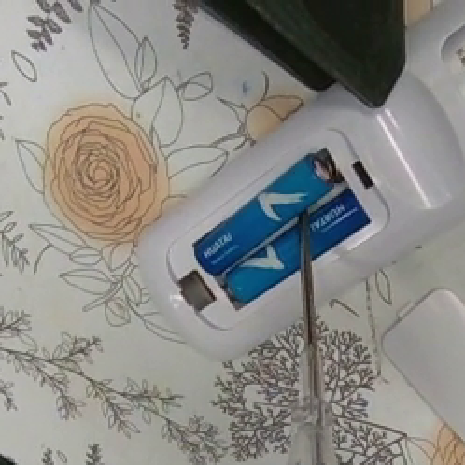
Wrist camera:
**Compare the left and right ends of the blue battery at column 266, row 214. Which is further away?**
left

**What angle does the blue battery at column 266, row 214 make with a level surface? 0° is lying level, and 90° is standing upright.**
1°

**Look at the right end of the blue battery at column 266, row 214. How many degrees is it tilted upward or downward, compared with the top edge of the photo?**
38° up

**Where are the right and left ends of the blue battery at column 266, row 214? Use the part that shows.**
column 333, row 162 and column 201, row 265

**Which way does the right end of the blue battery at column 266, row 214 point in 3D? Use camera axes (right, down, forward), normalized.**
(0.74, -0.57, -0.36)

